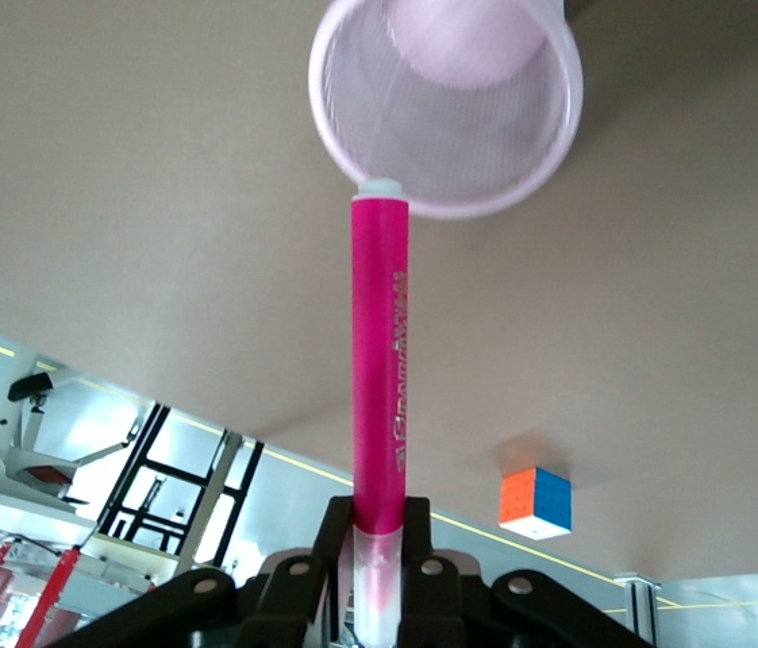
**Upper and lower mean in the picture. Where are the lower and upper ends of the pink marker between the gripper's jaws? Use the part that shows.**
(379, 647) and (380, 180)

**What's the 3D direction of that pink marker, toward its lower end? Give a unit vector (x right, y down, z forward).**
[0.00, 0.99, 0.13]

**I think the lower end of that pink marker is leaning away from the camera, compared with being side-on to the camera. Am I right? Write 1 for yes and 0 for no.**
1

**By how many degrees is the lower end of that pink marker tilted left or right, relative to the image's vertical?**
0 degrees

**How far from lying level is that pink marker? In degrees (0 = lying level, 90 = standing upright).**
46 degrees

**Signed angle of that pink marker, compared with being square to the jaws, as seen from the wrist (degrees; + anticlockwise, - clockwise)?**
-2

